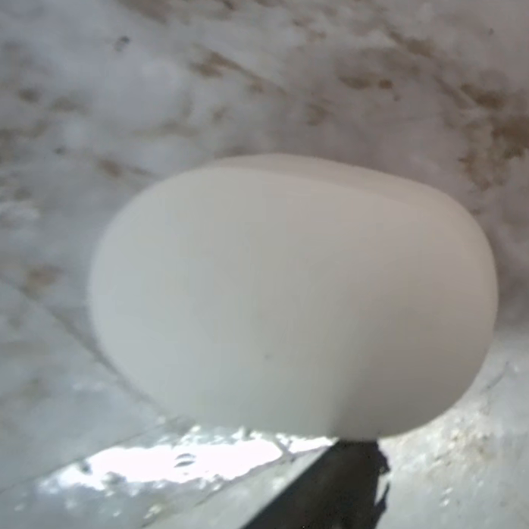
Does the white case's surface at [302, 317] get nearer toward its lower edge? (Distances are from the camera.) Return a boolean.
false
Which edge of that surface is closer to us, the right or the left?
the right edge
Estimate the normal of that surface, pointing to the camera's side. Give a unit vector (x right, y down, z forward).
x=-0.38, y=0.31, z=-0.87
